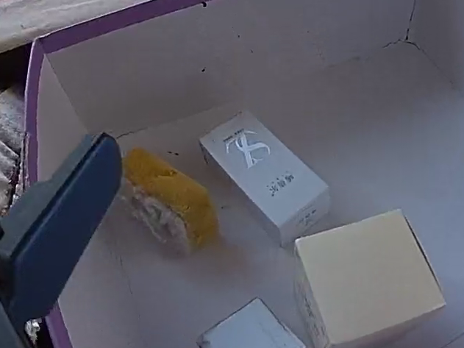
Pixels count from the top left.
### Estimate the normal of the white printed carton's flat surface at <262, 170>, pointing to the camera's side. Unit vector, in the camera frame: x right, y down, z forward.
(-0.10, -0.47, -0.88)

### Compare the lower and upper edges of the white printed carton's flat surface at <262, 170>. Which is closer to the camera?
the lower edge

